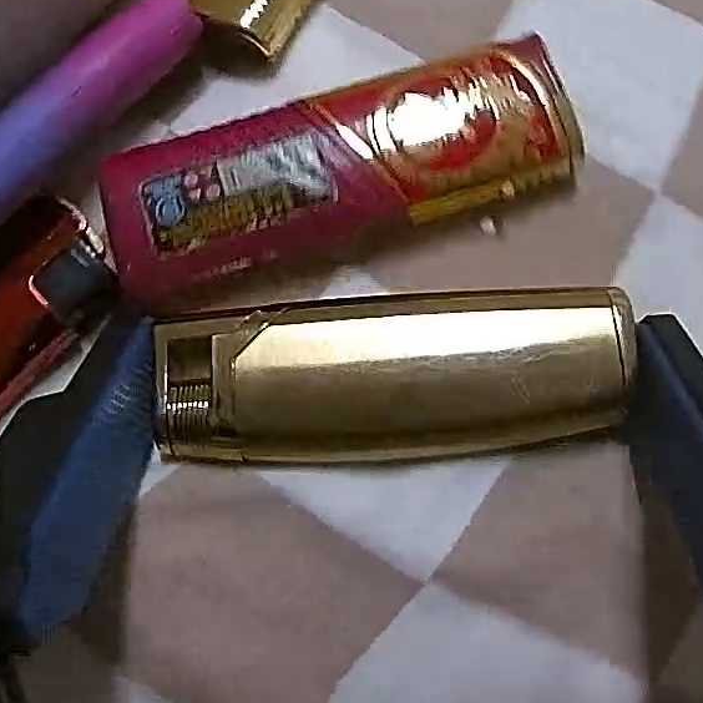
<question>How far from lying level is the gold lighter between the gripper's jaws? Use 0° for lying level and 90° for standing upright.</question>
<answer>2 deg</answer>
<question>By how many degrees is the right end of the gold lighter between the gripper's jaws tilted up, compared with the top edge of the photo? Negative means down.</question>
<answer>4</answer>
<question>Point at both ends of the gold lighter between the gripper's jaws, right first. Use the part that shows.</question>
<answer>[640, 354] and [152, 392]</answer>
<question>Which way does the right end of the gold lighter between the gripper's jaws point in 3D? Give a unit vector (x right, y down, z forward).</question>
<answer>x=1.00, y=-0.07, z=-0.03</answer>
